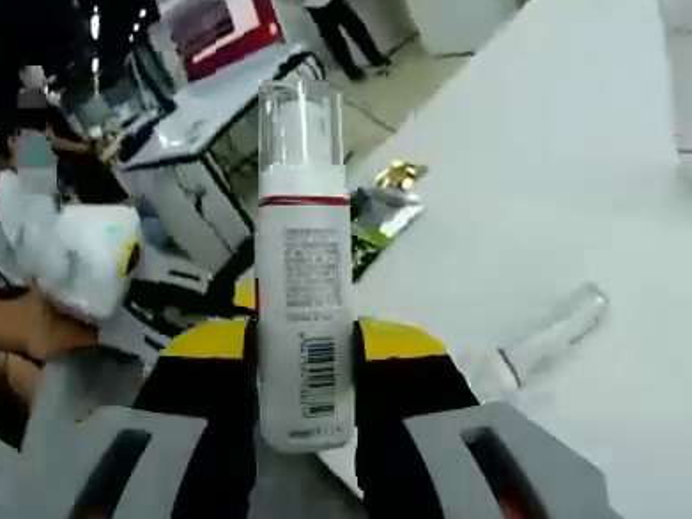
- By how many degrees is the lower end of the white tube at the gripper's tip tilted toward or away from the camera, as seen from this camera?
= 5° away
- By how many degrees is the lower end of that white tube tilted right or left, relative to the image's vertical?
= 1° right
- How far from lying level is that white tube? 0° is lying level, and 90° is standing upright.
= 44°
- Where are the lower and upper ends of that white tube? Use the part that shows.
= x=305, y=452 and x=301, y=80
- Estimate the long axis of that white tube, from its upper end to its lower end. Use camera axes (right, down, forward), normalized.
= [0.02, 1.00, 0.04]
